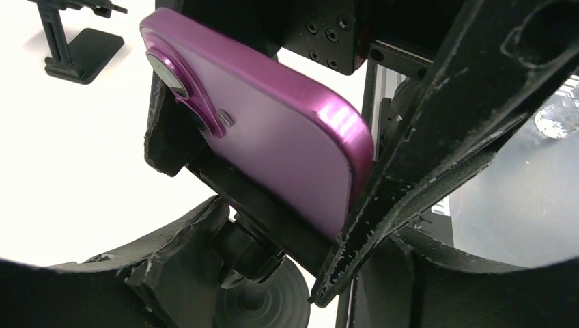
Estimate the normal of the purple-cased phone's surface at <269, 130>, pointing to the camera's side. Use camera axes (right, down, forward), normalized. [-0.60, 0.68, -0.41]
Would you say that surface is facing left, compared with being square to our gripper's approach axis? yes
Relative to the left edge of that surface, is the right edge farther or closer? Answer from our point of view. closer
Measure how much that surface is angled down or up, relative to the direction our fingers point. 9° down
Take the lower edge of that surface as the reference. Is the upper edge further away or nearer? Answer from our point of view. nearer
